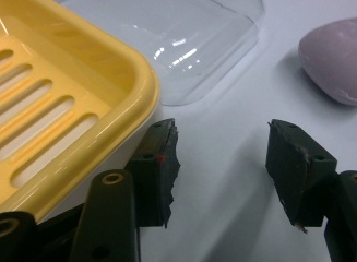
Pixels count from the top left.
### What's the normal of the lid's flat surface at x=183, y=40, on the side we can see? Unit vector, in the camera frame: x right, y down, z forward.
x=-0.04, y=-0.50, z=-0.87

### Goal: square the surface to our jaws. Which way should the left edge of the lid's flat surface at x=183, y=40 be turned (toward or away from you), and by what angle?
turn it 2° away from me

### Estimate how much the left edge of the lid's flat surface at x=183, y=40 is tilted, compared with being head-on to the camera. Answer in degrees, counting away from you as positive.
1

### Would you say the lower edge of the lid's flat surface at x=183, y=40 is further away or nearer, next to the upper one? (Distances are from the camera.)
nearer

